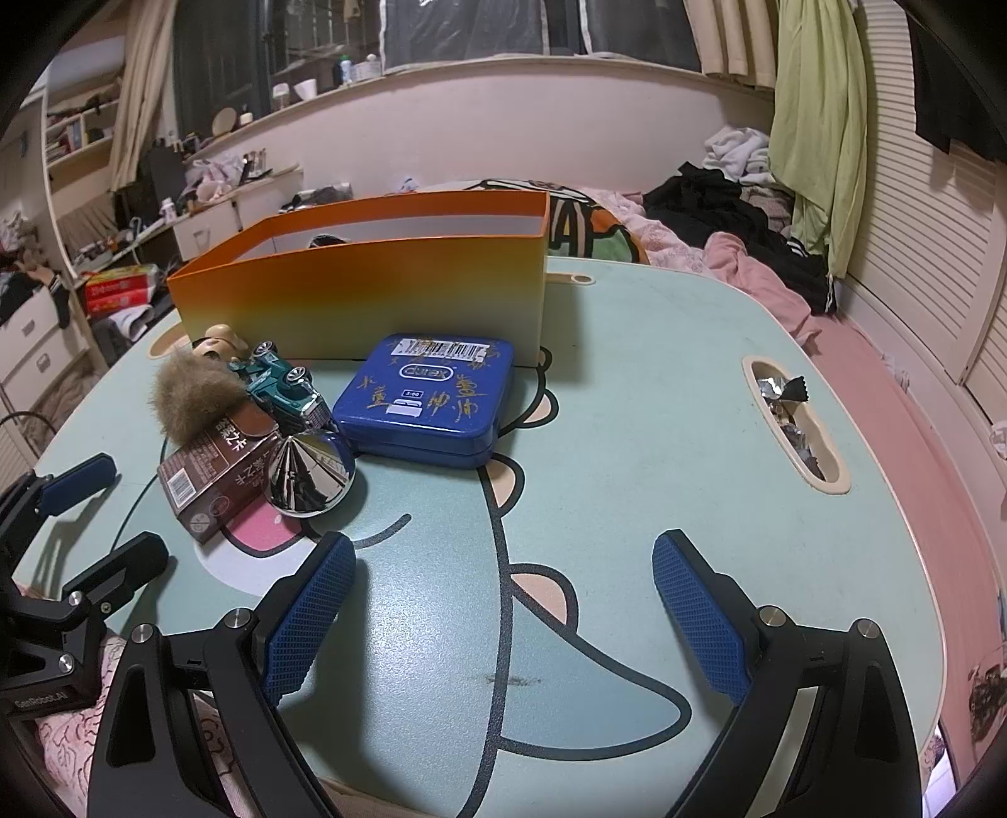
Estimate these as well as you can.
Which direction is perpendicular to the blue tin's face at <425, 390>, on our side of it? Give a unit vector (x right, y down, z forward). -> x=-0.01, y=-0.72, z=-0.69
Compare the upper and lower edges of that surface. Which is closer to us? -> Lower
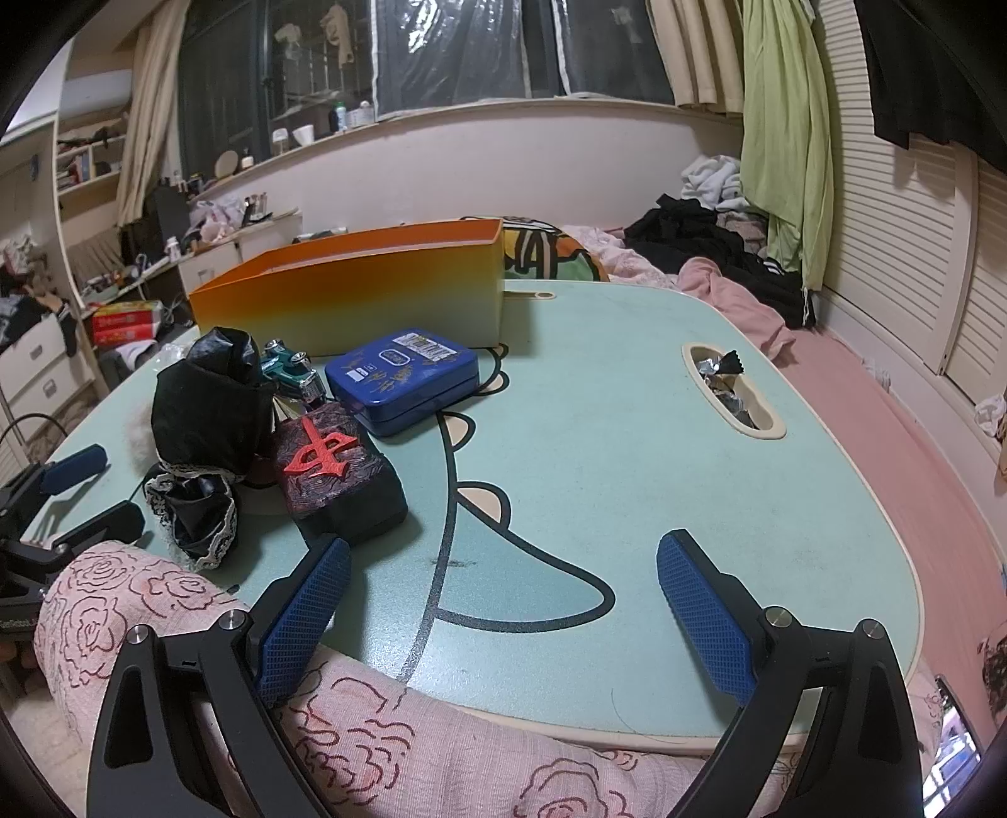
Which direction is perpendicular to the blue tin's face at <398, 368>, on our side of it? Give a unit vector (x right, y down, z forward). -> x=-0.04, y=-0.80, z=-0.60
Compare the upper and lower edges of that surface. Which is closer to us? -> Lower
